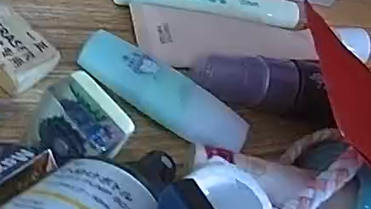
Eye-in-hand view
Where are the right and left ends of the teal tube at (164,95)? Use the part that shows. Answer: (244,146) and (82,45)
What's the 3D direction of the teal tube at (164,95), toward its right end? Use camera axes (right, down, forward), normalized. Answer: x=0.84, y=0.52, z=0.15
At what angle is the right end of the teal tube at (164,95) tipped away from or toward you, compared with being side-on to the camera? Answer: 6° away from me
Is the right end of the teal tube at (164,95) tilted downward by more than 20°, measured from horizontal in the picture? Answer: Yep
